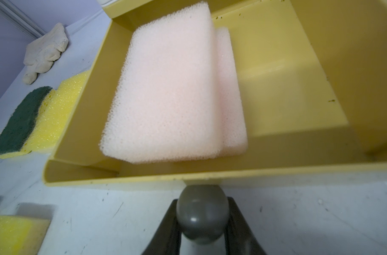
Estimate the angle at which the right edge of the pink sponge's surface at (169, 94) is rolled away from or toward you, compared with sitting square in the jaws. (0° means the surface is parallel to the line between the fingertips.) 15 deg toward me
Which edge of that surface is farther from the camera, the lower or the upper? the upper edge
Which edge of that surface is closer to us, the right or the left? the right edge
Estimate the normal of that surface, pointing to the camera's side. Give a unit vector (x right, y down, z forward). x=-0.31, y=-0.39, z=-0.87
